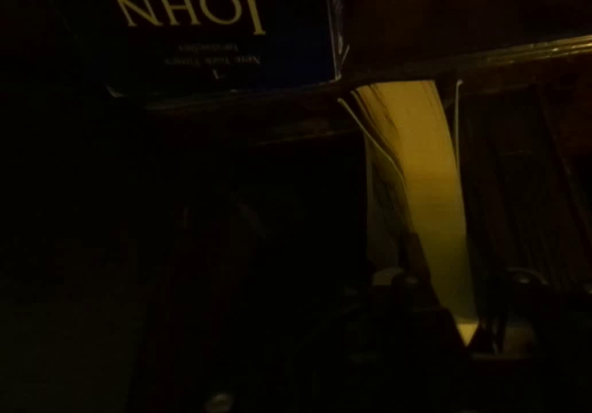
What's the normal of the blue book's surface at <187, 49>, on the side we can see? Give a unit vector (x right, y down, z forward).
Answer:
[-0.04, 0.84, -0.55]
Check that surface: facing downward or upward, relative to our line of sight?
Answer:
down
